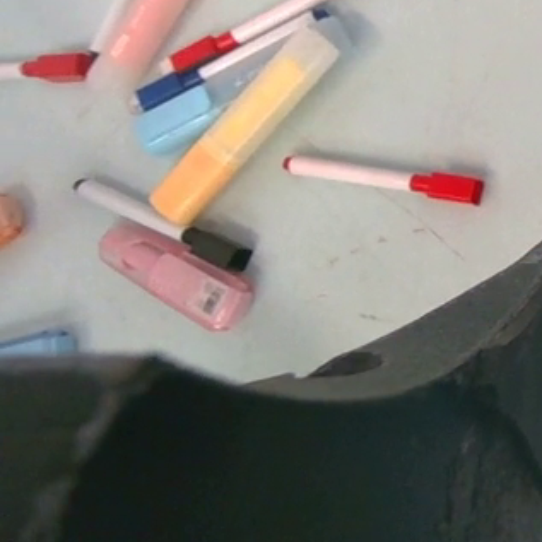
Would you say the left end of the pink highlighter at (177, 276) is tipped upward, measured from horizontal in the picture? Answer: Yes
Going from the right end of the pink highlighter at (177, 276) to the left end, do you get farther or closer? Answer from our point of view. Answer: Farther
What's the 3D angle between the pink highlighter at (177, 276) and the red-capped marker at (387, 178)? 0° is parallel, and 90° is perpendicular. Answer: 17 degrees
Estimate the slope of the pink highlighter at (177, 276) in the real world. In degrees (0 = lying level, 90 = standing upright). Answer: 2 degrees
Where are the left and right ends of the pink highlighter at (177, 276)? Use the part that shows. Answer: (106, 233) and (243, 316)
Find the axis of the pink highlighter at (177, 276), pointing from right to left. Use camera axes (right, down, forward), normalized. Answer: (-0.67, -0.47, 0.57)
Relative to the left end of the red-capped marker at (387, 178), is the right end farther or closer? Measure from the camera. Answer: Closer
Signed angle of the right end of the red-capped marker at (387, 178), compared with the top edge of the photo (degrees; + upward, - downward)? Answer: -8
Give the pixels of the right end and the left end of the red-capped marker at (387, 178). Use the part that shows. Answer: (483, 192) and (283, 163)
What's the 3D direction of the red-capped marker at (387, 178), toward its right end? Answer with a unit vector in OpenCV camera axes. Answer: (0.76, 0.19, -0.62)
